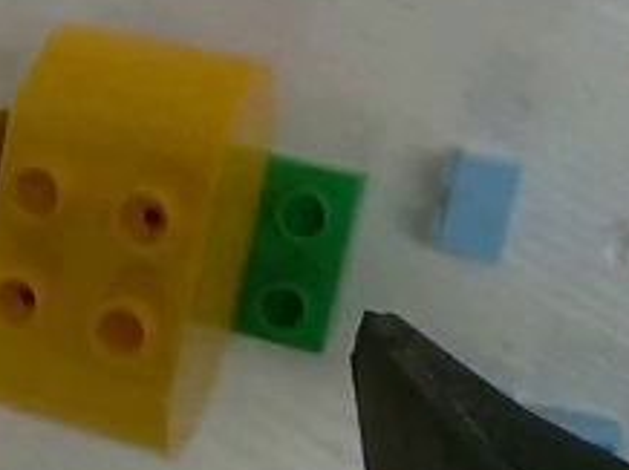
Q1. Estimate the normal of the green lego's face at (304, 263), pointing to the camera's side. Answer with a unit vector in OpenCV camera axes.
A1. x=-0.05, y=0.05, z=-1.00

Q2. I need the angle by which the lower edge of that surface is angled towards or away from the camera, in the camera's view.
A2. Away by 4 deg.

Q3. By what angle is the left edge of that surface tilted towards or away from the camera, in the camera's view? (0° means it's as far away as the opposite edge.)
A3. Away by 3 deg.

